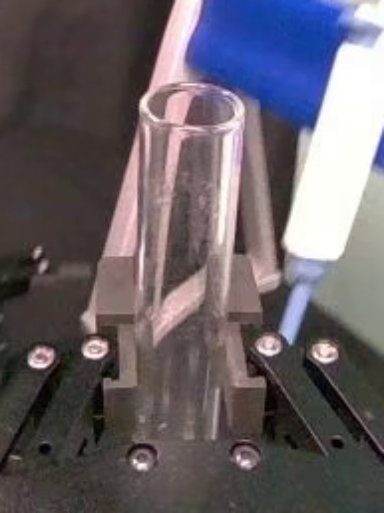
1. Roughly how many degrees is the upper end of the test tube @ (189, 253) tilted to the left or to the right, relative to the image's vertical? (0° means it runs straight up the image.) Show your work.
Ends: upper (200, 84); lower (176, 441)
Result: To the right by 4°.
